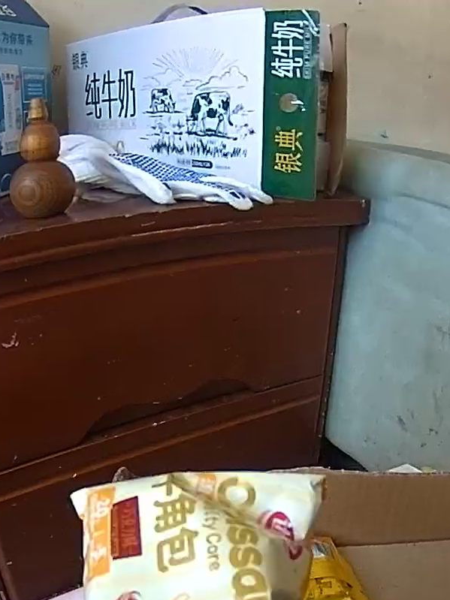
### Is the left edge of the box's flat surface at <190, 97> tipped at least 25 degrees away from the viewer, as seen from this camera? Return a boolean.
True

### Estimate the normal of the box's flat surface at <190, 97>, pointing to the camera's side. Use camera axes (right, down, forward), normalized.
x=-0.69, y=0.21, z=-0.69

